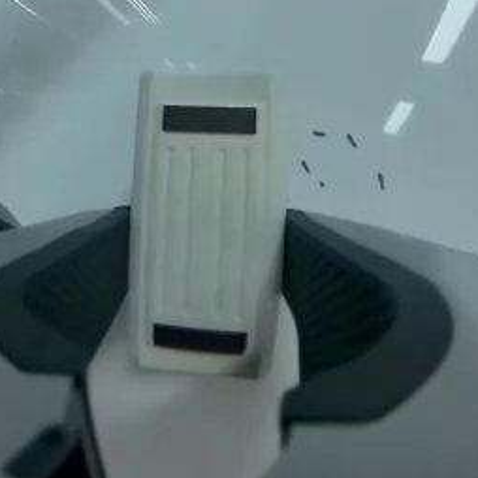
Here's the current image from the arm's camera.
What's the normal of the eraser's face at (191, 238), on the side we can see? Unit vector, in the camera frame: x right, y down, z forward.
x=0.02, y=0.25, z=-0.97

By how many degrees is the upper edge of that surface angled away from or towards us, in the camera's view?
14° towards us

